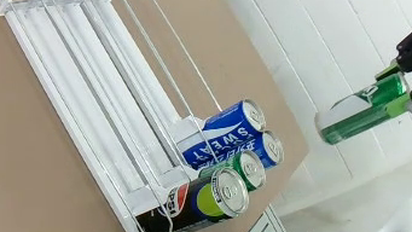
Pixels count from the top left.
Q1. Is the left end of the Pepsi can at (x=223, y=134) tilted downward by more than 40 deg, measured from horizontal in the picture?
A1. No

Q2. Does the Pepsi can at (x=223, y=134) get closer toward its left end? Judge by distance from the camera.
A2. No

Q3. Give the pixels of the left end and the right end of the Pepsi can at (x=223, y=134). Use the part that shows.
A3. (x=184, y=158) and (x=262, y=111)

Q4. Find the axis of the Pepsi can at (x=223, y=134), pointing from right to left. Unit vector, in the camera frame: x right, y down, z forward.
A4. x=-0.71, y=0.47, z=0.53

